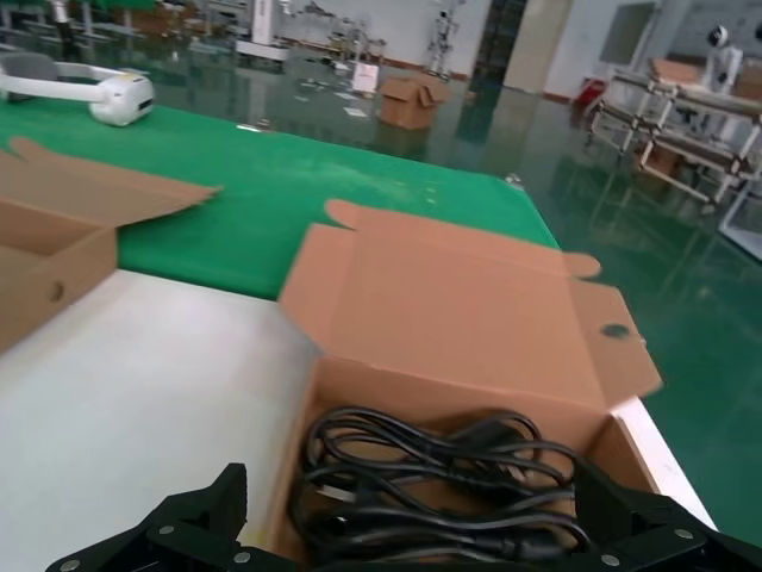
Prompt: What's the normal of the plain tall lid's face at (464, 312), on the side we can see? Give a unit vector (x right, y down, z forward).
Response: [0.17, -0.76, -0.63]

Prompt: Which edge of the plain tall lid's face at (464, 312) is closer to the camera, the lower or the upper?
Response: the lower edge

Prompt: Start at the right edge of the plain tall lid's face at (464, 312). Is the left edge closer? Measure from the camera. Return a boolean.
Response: true

